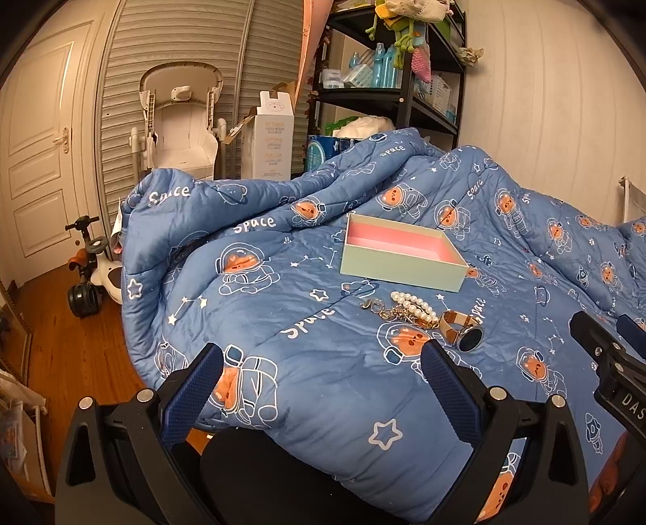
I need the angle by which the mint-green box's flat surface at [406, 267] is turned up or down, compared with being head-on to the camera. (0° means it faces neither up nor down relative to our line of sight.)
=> 28° down
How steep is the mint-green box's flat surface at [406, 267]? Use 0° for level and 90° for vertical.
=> 87°
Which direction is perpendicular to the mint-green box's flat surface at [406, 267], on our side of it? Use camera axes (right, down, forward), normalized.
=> [-0.13, 0.44, -0.89]
